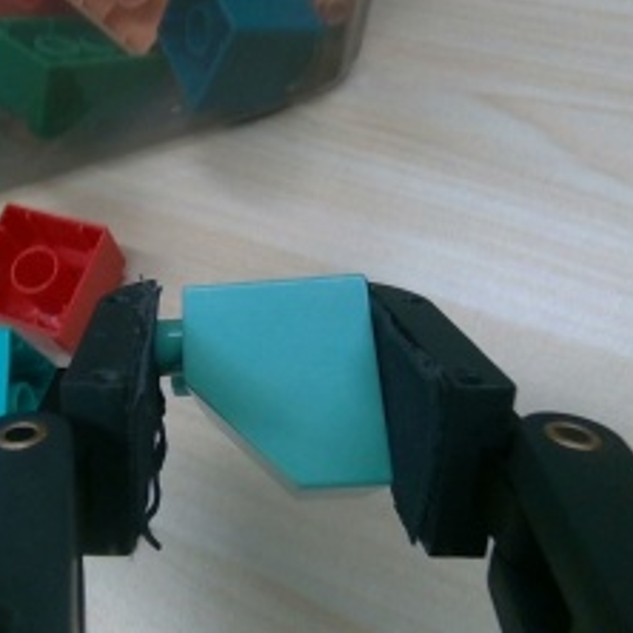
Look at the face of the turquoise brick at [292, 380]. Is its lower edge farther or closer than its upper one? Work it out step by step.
Normal (right, down, forward): [0.07, -0.31, -0.95]
Result: closer

